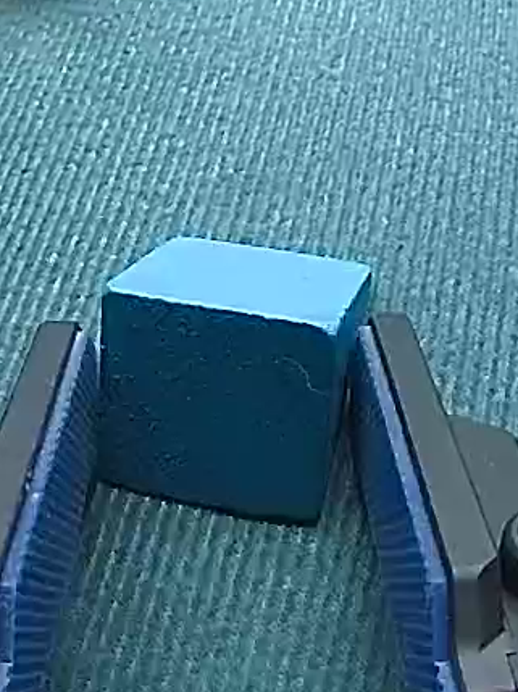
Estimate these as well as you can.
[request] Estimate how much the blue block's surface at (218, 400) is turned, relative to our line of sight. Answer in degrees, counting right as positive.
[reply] -17
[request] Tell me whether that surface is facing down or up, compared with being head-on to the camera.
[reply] Down
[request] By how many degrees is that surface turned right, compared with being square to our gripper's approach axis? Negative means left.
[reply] -15
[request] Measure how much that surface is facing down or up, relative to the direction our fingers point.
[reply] 7° up
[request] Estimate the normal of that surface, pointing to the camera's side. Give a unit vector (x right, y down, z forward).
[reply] [-0.23, 0.37, -0.90]
